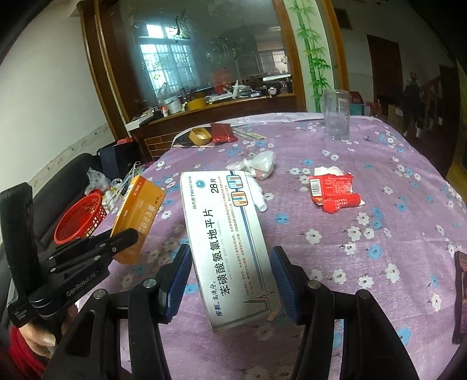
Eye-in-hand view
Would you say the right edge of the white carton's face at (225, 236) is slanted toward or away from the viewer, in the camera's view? away
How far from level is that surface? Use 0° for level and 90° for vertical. 38°
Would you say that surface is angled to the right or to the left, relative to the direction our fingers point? right
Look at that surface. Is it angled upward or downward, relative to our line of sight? up
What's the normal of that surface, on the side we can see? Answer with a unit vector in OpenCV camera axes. (0.32, -0.50, -0.81)
